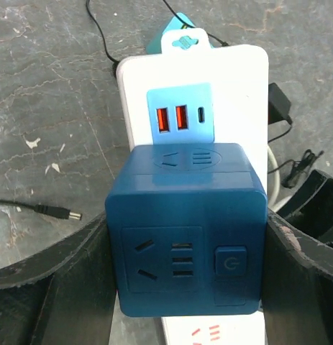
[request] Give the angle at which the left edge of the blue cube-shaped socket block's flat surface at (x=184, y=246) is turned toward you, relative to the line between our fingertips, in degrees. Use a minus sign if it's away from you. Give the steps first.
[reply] Normal (right, down, forward): x=-0.10, y=0.27, z=-0.96
Line between the fingertips: x=1.00, y=-0.01, z=-0.08
Result: -1
